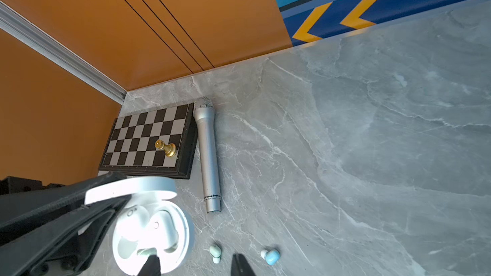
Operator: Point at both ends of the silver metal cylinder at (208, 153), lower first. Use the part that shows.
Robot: (214, 212) and (201, 97)
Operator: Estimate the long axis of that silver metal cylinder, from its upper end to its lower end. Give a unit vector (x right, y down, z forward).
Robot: [0.18, 0.89, -0.43]
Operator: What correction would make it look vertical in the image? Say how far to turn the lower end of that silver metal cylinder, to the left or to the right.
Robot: turn it 6 deg to the left
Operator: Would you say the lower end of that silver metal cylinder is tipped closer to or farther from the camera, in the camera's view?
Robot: closer to the camera
